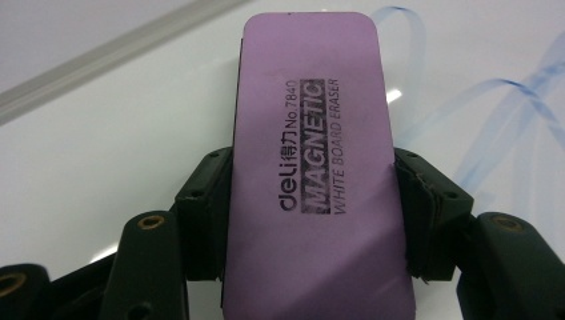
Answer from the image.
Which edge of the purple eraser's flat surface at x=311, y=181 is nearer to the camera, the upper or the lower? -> lower
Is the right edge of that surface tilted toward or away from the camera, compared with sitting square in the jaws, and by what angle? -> 1° toward
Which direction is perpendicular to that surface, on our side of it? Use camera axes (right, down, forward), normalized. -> [-0.02, -0.33, -0.95]
